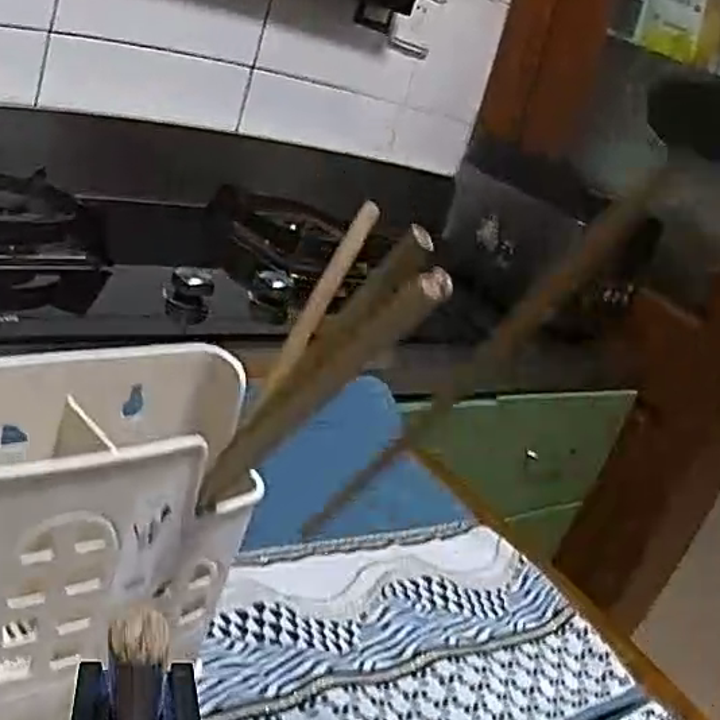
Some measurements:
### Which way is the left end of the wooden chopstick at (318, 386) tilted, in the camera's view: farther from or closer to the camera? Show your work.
Ends: left (191, 501); right (443, 270)
Axis, right to left (right, down, forward): [-0.62, 0.55, 0.56]
Result: Farther.

